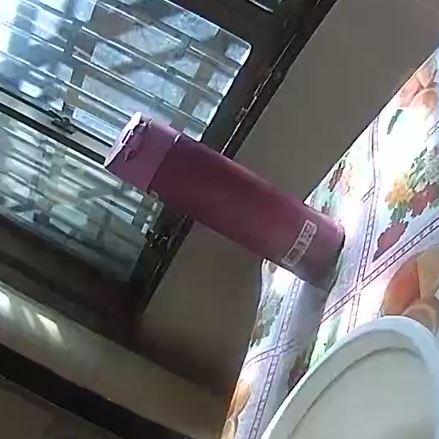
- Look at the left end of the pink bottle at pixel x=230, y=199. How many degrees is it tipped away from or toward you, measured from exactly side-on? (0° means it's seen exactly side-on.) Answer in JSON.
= {"direction": "toward", "degrees": 5}
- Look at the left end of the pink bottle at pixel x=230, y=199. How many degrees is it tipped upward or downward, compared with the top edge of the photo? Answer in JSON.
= {"direction": "up", "degrees": 29}
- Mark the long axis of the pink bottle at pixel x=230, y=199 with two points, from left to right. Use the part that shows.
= x=118, y=138 and x=343, y=264
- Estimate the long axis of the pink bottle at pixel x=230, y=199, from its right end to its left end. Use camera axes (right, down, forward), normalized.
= [-0.87, -0.48, -0.08]
